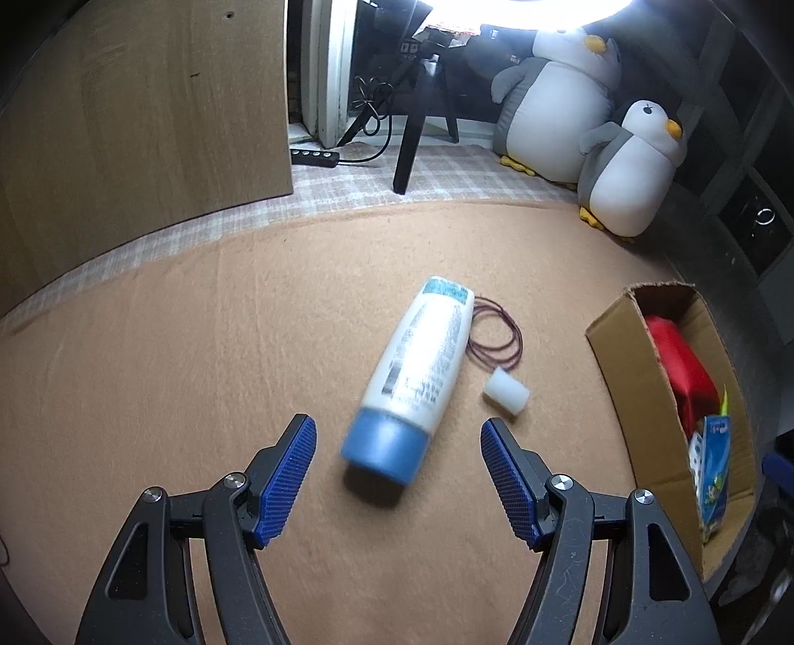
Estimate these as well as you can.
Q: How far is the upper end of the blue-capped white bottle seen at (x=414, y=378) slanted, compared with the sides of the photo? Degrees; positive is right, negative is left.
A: 24
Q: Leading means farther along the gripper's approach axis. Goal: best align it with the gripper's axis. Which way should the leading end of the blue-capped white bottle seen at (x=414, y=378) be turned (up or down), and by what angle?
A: turn it down by 41°
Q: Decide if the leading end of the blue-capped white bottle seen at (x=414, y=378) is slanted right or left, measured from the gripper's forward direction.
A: right
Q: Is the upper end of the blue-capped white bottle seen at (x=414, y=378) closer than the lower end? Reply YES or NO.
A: NO
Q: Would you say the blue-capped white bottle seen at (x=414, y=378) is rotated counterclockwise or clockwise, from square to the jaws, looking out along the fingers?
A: clockwise
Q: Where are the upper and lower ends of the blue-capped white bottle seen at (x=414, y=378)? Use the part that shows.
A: (x=455, y=283) and (x=371, y=472)
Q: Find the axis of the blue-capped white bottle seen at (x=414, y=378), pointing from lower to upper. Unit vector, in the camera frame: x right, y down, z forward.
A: (0.39, -0.73, 0.56)
